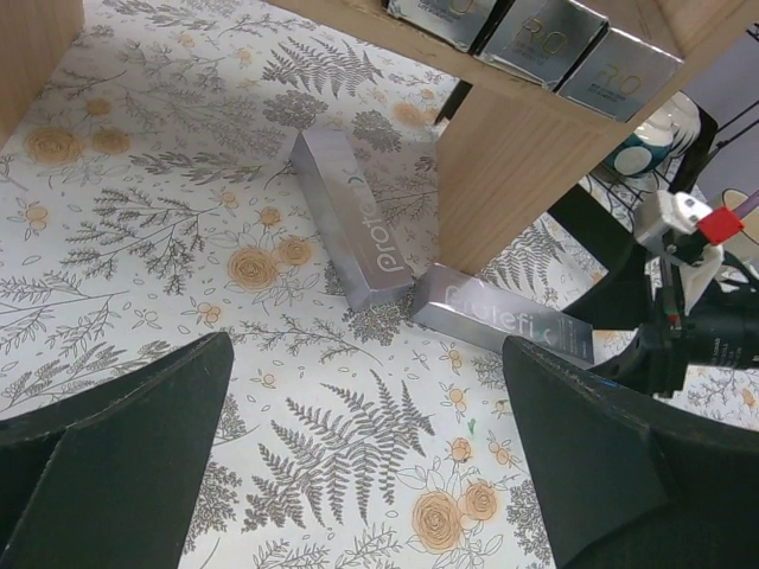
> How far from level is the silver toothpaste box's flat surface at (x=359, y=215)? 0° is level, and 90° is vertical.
1 degree
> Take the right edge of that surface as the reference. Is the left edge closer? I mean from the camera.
Yes
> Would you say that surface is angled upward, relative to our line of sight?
Yes
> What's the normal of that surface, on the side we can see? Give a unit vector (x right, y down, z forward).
(0.36, -0.46, -0.81)
